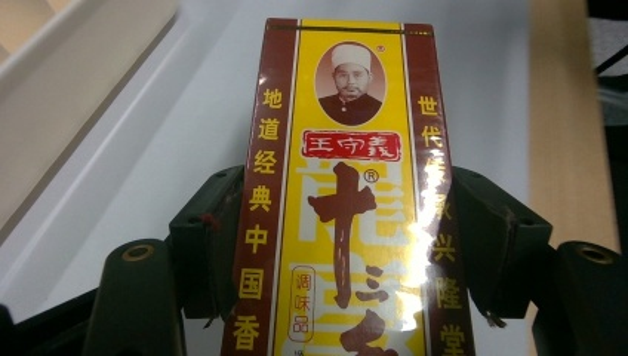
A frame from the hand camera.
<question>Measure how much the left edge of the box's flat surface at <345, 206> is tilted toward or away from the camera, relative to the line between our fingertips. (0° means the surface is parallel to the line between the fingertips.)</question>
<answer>1 degree toward the camera</answer>
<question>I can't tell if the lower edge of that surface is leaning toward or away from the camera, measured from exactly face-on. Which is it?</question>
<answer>Toward the camera</answer>
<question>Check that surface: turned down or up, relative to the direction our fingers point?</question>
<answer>Up</answer>
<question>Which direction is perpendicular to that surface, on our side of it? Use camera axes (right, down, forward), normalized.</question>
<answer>x=0.02, y=-0.39, z=-0.92</answer>
